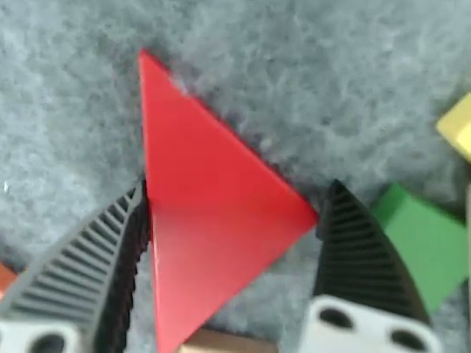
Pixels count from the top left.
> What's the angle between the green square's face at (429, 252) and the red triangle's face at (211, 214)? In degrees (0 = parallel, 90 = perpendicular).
6 deg.
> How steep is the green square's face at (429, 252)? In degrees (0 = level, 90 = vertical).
4 deg.
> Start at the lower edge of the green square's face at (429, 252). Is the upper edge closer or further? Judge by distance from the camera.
Closer.
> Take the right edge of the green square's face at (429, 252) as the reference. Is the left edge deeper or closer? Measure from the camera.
Closer.
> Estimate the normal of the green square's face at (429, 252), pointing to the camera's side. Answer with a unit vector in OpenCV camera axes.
(0.17, 0.47, -0.87)
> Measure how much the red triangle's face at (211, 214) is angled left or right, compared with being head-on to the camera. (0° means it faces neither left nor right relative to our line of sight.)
Right by 4 deg.
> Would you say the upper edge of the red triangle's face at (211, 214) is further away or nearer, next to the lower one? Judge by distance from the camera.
Nearer.
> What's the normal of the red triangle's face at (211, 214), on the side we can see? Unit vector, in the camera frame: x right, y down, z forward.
(0.12, 0.39, -0.91)
